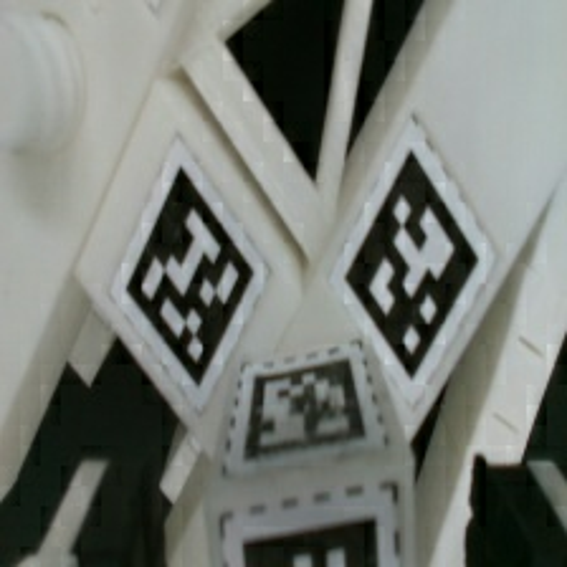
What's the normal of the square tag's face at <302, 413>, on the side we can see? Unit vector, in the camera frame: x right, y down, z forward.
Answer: x=-0.12, y=-0.97, z=-0.23
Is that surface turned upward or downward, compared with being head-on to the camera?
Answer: upward
